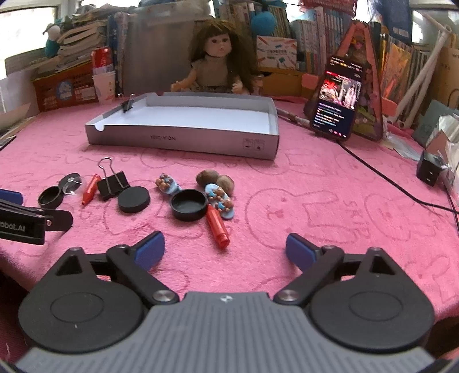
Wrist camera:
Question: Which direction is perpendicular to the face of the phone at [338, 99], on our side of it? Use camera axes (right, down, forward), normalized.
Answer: [-0.39, 0.04, -0.92]

